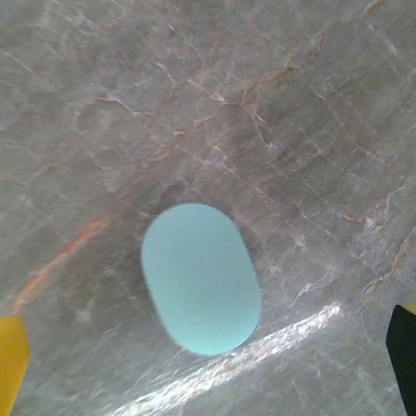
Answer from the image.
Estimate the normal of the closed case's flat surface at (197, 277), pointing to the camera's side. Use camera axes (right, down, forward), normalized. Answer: [0.18, 0.05, -0.98]
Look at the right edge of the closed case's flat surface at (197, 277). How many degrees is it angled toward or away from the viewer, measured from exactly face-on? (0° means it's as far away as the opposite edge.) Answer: 9° away from the viewer
